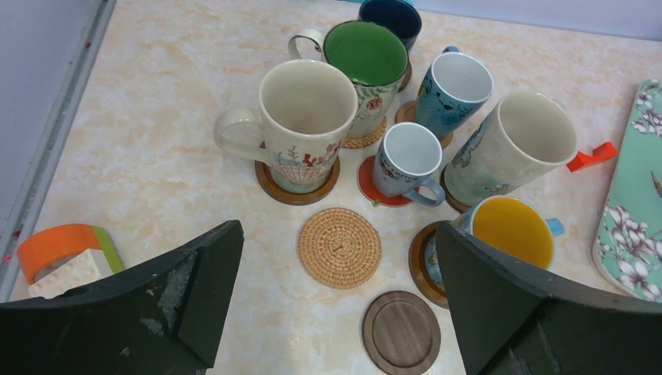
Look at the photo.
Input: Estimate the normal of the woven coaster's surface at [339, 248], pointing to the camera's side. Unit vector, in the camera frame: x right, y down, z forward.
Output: [0.17, -0.43, -0.89]
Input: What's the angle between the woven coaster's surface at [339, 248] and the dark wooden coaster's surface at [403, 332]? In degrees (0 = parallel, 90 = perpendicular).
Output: 0°
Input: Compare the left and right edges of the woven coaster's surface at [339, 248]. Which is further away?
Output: The right edge
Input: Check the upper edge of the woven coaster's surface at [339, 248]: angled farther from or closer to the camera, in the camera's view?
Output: Farther from the camera
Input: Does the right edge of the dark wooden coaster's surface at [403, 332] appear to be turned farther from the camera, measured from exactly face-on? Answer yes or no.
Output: Yes
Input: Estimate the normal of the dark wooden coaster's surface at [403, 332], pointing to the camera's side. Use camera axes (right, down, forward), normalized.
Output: [0.16, -0.43, -0.89]
